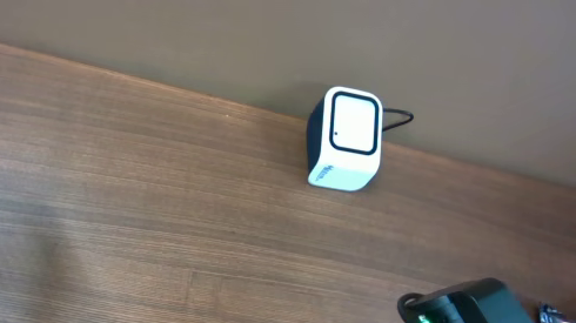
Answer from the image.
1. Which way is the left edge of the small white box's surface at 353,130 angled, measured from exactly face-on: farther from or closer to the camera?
Closer
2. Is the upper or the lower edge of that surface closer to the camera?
Lower
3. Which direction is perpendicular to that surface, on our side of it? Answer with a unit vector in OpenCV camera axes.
x=0.37, y=-0.23, z=-0.90
